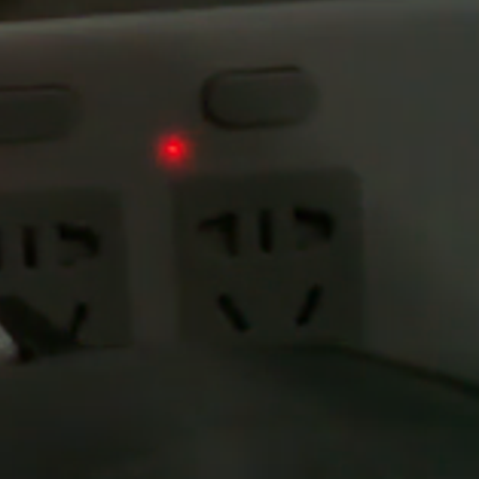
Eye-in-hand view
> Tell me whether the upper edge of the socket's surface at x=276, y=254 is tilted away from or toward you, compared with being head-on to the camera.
Toward
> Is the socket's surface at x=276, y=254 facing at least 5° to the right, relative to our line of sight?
Yes
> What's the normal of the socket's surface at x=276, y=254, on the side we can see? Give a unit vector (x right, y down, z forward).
[0.43, 0.16, -0.89]
